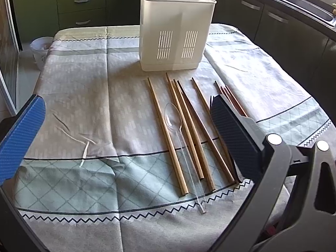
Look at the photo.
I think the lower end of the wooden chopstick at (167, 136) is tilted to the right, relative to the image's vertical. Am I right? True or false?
true
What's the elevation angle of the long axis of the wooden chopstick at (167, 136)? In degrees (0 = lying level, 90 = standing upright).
0 degrees
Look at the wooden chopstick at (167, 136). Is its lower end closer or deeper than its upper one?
closer
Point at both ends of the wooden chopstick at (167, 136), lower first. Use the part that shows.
(186, 194) and (147, 77)
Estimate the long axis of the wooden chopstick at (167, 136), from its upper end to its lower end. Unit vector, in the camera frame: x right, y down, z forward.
x=0.28, y=0.78, z=-0.56
